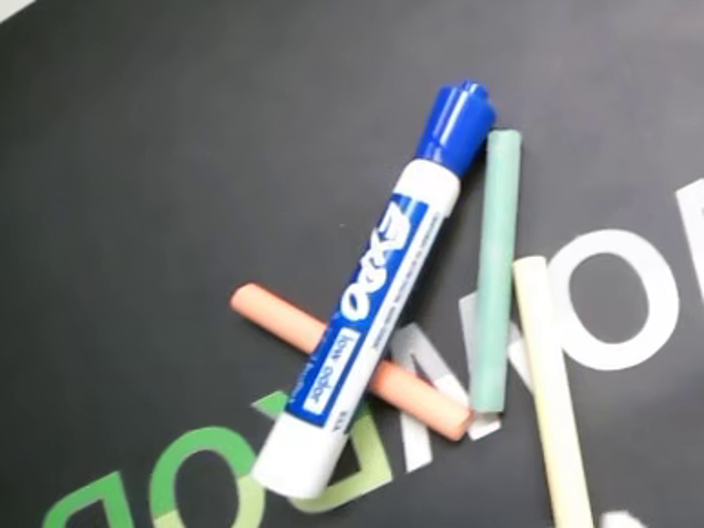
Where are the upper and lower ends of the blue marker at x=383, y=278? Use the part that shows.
x=476, y=84 and x=278, y=495
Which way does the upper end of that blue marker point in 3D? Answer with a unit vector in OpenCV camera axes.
[0.42, -0.90, 0.08]
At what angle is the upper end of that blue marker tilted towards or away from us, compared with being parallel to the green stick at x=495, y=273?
1 degree towards
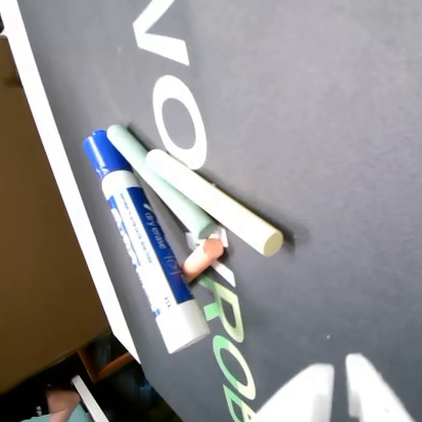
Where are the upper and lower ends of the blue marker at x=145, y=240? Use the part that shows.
x=96, y=131 and x=191, y=344
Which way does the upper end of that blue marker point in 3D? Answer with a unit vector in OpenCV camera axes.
[-0.41, -0.84, 0.37]
